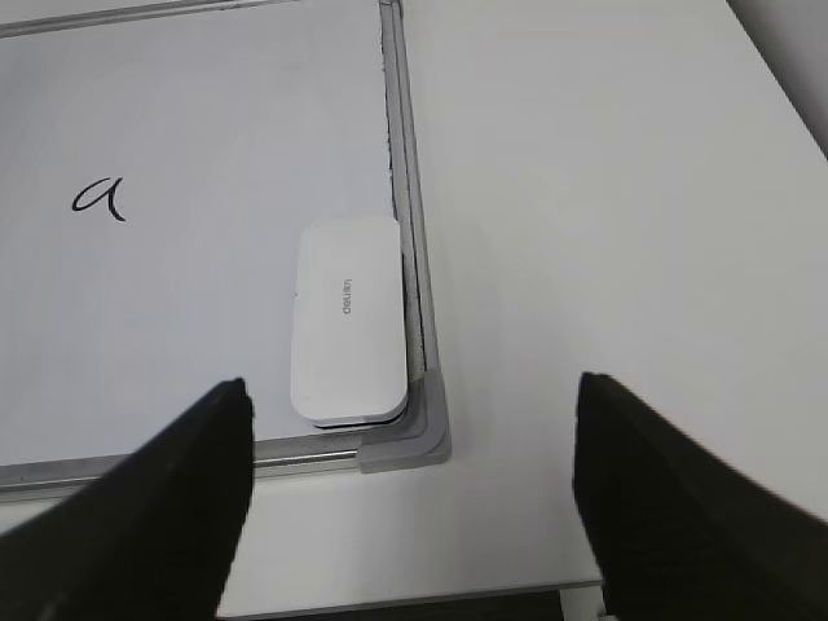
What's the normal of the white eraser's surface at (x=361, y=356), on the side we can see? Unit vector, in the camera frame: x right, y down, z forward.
x=-0.10, y=-0.58, z=-0.81

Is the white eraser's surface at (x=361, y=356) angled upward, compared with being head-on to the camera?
Yes

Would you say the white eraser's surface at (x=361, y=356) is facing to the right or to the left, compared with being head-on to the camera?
To the left

